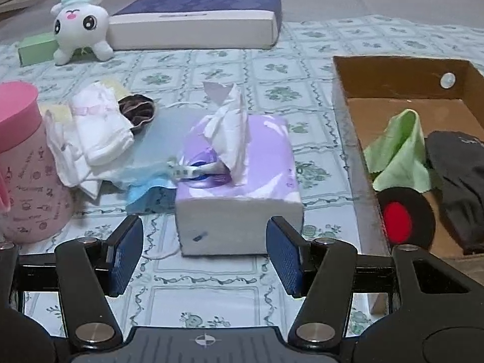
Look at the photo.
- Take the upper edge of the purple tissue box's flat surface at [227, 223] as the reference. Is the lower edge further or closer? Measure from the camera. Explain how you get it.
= Normal (right, down, forward): (-0.02, 0.58, -0.82)
Result: Further
